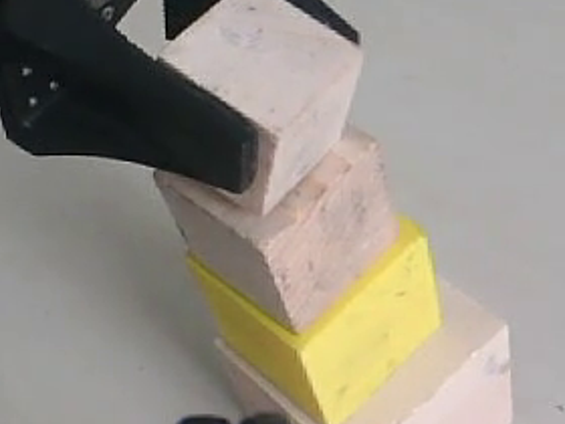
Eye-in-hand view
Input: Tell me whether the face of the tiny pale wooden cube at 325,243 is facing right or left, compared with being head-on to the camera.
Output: Right.
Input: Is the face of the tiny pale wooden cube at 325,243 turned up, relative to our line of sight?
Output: No.
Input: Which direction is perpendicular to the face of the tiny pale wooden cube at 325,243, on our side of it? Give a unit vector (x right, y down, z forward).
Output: [0.67, 0.46, -0.58]
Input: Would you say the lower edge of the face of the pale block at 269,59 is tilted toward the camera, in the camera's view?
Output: Yes.
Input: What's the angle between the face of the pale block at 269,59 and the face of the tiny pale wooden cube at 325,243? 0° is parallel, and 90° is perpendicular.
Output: 73°.
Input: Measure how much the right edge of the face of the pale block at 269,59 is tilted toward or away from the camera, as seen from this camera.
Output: 1° away.
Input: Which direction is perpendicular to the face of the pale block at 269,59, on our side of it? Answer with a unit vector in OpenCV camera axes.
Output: [0.02, -0.49, -0.87]
